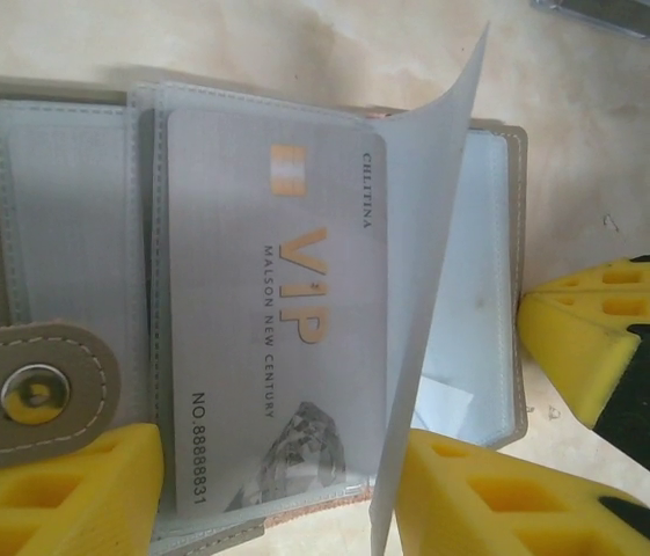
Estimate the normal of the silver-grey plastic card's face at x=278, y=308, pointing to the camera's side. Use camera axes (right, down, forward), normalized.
(0.52, 0.03, -0.85)

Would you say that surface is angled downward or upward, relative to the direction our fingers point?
Up

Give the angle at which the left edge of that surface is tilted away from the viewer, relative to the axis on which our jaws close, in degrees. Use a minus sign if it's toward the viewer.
-25

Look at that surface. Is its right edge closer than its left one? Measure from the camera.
No

